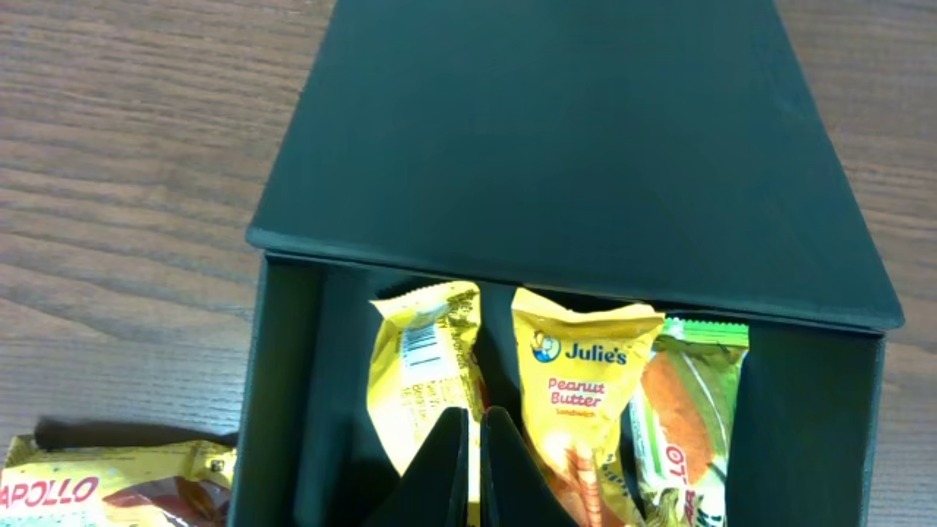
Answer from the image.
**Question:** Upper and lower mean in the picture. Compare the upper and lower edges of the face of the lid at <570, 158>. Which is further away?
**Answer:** the upper edge

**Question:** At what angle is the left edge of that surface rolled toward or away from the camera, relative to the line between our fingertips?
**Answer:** toward the camera by 7°

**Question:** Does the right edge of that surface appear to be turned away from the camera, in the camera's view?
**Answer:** yes

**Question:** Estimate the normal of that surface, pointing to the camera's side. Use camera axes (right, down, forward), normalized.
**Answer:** (0.13, -0.50, -0.85)

